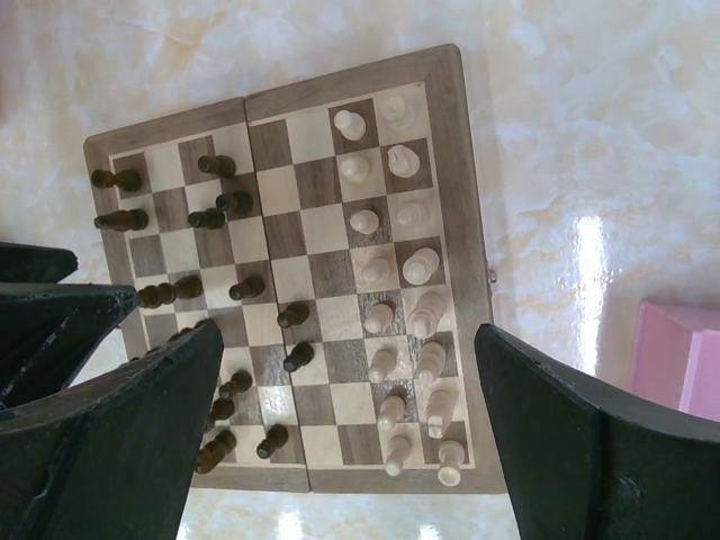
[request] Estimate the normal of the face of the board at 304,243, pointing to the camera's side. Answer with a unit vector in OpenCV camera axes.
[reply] x=-0.26, y=0.13, z=-0.96
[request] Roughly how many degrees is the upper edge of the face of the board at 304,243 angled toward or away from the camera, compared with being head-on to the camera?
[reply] toward by 5 degrees
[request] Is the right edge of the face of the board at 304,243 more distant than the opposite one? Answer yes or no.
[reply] no
